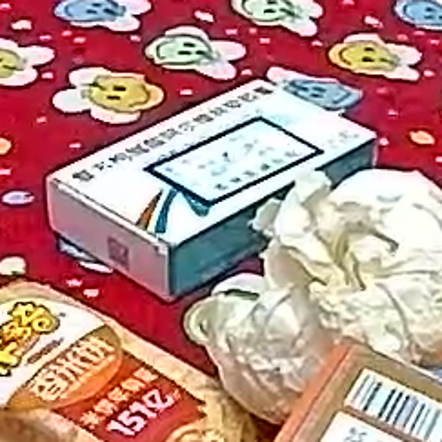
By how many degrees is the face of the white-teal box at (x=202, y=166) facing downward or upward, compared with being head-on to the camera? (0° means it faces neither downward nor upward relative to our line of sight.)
Up by 58°.

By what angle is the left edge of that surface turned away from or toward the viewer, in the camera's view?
Toward by 3°.

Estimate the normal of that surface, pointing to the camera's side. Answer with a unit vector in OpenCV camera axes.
x=0.04, y=-0.82, z=-0.57

